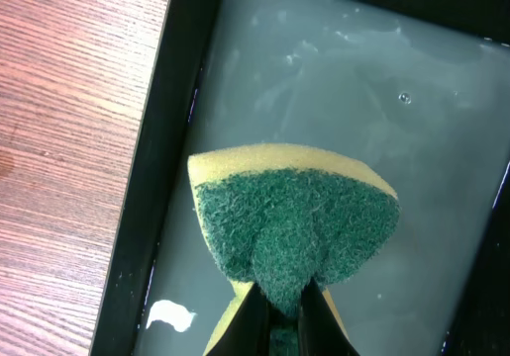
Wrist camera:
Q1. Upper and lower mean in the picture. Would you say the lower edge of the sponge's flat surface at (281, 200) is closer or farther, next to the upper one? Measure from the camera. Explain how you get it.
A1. Normal (right, down, forward): [0.05, 0.22, -0.97]
Result: Farther.

